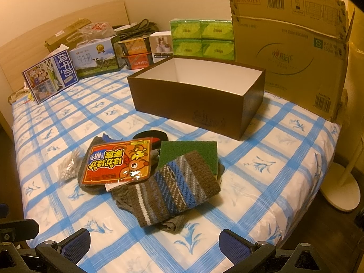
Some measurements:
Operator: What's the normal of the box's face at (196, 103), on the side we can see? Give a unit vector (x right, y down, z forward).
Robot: [-0.54, 0.55, -0.64]
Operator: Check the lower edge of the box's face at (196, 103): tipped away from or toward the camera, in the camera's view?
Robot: away from the camera
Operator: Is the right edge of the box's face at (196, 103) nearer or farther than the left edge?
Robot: nearer
